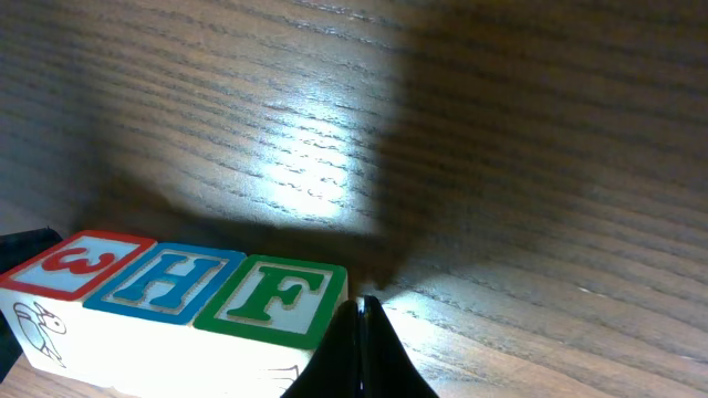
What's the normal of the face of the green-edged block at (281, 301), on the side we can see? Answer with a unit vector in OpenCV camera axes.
[0.01, -0.85, -0.52]
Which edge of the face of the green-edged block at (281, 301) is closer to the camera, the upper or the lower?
the lower edge
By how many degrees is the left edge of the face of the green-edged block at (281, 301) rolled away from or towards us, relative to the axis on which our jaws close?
0°
